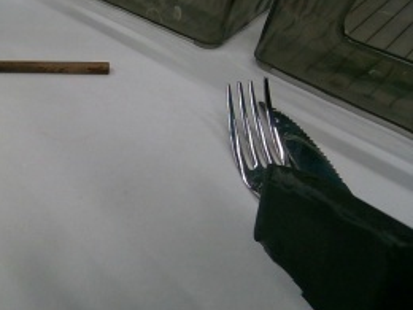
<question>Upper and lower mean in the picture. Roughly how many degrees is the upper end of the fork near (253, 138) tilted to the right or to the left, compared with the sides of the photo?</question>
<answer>Left by 4 degrees</answer>
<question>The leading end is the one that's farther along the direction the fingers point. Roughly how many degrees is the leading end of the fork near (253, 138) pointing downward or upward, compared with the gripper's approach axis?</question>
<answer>Up by 35 degrees</answer>
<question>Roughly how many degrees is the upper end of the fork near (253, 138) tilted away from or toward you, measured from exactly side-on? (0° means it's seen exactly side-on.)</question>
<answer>Away by 42 degrees</answer>
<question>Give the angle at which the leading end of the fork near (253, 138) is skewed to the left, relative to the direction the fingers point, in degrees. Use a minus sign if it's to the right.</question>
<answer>-17</answer>
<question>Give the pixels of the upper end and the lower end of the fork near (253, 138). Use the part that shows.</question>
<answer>(248, 80) and (257, 196)</answer>
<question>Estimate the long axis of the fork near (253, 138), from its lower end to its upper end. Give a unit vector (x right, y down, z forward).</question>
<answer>(0.02, -0.78, 0.63)</answer>
